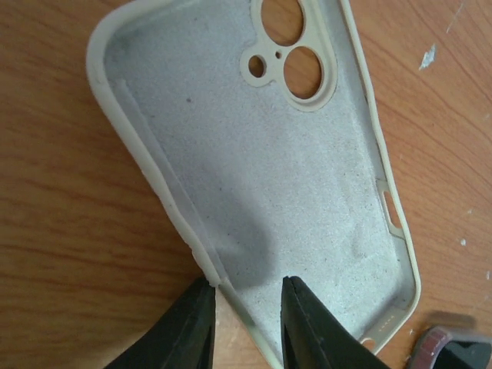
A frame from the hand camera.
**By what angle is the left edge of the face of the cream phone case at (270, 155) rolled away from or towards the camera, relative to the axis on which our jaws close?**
towards the camera by 29 deg

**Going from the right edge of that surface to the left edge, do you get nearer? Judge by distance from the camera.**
yes

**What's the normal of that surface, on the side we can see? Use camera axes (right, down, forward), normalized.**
[0.48, 0.16, -0.86]

